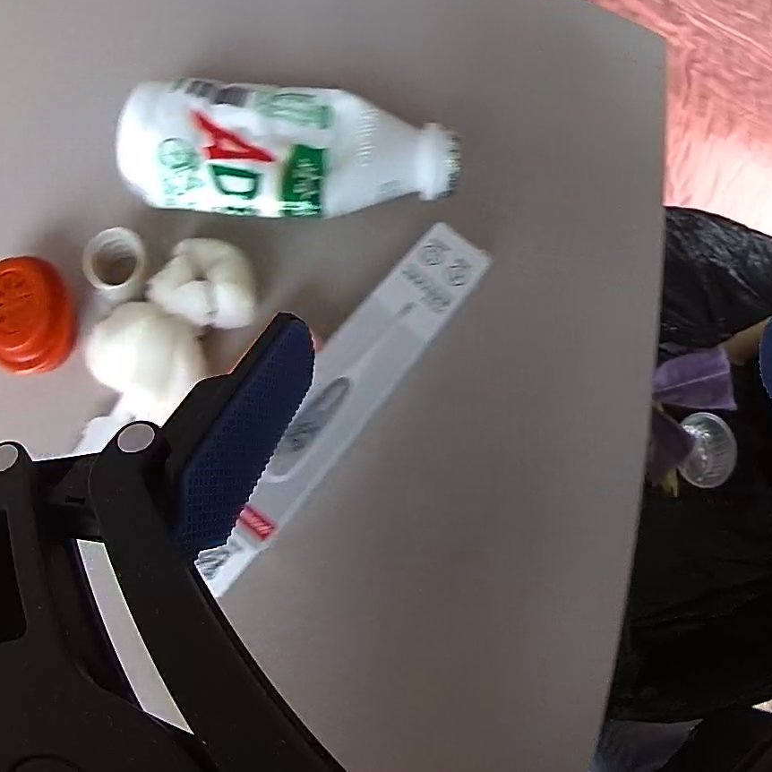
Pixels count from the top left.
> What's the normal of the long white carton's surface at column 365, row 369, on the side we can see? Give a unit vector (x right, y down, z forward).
(0.16, -0.17, -0.97)
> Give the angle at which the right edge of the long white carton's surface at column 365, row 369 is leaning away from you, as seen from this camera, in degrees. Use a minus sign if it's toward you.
7
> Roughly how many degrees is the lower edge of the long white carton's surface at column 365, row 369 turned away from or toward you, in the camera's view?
11 degrees toward me.
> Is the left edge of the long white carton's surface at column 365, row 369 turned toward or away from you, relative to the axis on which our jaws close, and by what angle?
23 degrees toward me.
